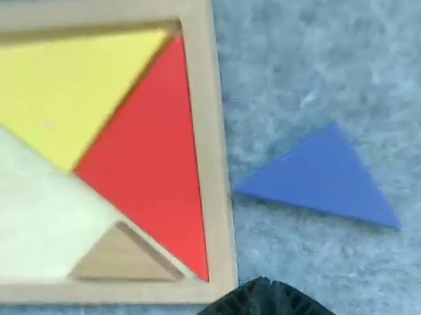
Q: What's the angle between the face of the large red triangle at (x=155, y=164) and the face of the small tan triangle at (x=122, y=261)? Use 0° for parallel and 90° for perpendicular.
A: 1 degree
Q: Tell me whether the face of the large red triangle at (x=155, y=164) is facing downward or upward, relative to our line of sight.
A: down
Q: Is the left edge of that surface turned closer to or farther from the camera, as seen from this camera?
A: farther
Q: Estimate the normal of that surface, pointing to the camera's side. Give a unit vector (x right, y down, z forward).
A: x=-0.25, y=0.14, z=-0.96
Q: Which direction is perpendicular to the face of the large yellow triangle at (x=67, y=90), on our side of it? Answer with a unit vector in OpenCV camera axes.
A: x=-0.27, y=0.12, z=-0.95
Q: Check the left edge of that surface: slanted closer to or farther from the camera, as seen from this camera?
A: farther
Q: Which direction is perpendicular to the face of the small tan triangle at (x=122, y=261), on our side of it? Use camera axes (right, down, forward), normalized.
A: x=-0.24, y=0.15, z=-0.96
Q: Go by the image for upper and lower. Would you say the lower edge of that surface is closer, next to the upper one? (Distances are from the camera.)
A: no
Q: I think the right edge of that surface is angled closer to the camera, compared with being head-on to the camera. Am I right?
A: yes
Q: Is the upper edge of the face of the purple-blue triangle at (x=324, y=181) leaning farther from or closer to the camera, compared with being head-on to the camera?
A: closer
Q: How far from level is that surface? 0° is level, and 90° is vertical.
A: 1 degree
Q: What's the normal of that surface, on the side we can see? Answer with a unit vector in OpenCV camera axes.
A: x=-0.29, y=0.11, z=-0.95
